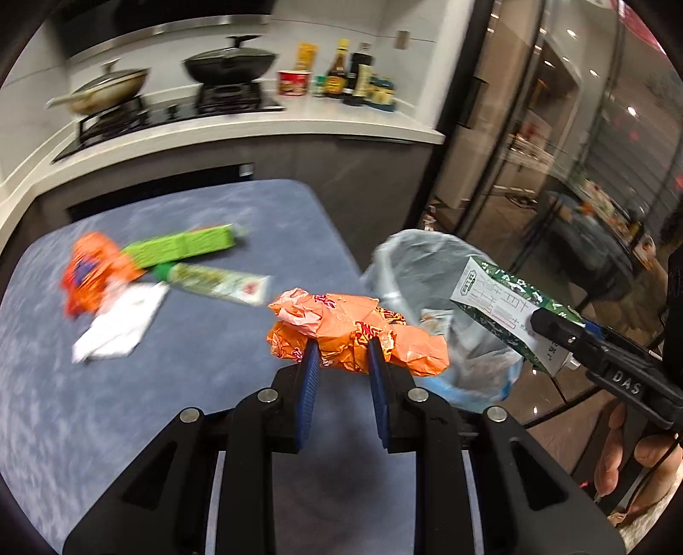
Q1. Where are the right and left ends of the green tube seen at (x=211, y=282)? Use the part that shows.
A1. (x=270, y=294) and (x=152, y=269)

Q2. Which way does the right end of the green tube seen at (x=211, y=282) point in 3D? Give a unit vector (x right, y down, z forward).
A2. [0.97, 0.19, 0.18]

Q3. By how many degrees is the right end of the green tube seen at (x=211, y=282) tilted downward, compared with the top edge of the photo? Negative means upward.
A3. 12

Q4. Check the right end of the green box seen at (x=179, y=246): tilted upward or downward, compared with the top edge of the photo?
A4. up

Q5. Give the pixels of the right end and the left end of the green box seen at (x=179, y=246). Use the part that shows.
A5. (x=237, y=233) and (x=124, y=261)

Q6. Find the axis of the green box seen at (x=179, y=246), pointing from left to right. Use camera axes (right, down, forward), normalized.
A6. [0.92, -0.21, 0.33]

